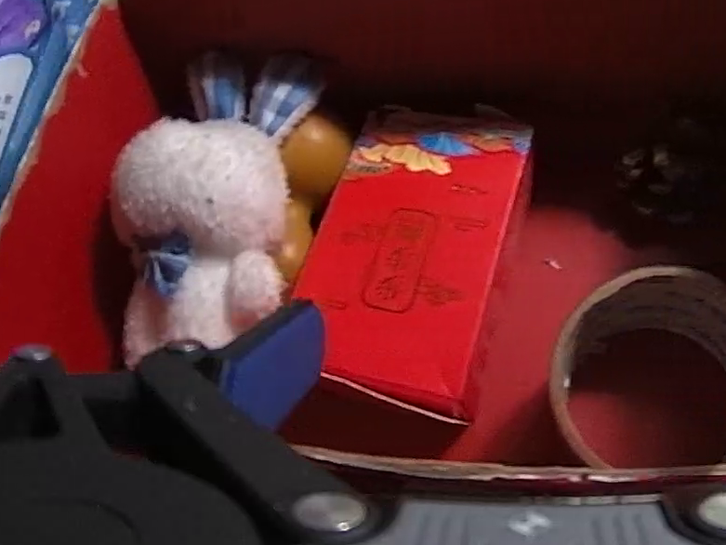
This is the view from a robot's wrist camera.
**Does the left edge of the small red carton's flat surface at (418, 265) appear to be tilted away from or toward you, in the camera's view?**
away

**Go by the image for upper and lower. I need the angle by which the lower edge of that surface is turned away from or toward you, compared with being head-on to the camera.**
toward by 27 degrees

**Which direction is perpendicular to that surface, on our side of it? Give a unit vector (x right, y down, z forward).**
(-0.29, -0.44, -0.85)

